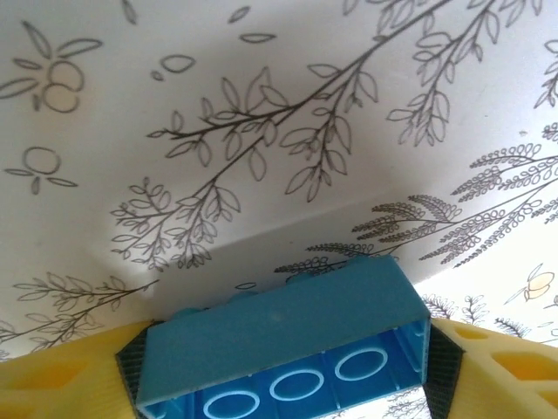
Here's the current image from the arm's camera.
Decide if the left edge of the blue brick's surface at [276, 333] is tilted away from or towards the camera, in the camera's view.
Away from the camera.
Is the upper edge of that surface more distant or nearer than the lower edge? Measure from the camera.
More distant.
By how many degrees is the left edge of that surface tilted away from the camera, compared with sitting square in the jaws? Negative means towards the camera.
8
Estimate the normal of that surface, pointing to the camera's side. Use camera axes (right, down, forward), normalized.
[-0.17, -0.71, -0.69]
